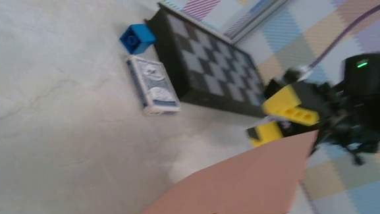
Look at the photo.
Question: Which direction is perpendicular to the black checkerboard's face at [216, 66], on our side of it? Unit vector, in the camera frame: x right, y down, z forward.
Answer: x=0.71, y=-0.51, z=-0.49

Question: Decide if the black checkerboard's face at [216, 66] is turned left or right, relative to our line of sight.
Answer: right

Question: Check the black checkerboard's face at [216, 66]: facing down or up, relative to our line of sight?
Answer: up

